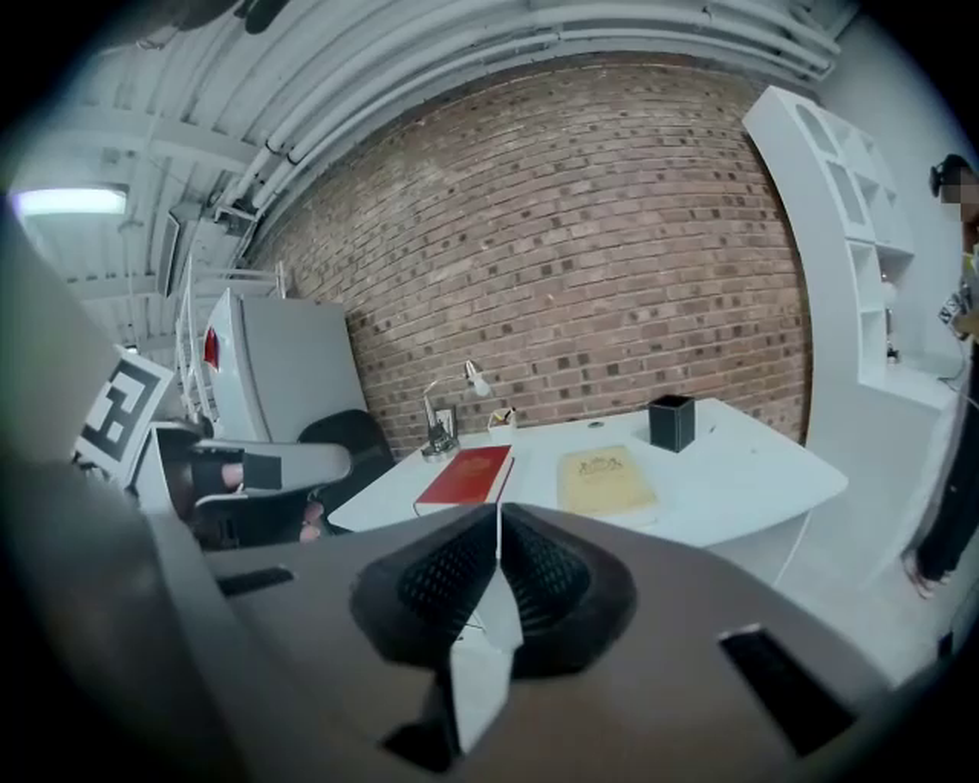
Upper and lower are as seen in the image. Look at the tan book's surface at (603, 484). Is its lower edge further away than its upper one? no
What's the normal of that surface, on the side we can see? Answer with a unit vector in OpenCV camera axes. x=-0.25, y=-0.95, z=-0.19
